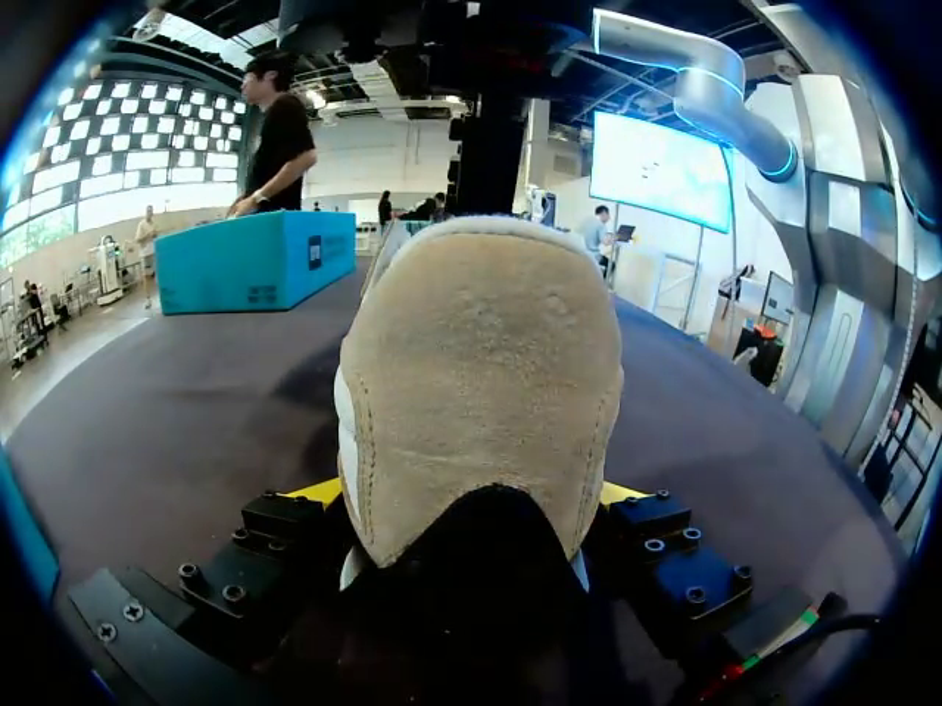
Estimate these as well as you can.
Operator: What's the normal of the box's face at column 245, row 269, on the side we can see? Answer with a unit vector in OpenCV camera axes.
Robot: (0.09, 0.42, -0.90)
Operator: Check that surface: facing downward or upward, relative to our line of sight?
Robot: Down.
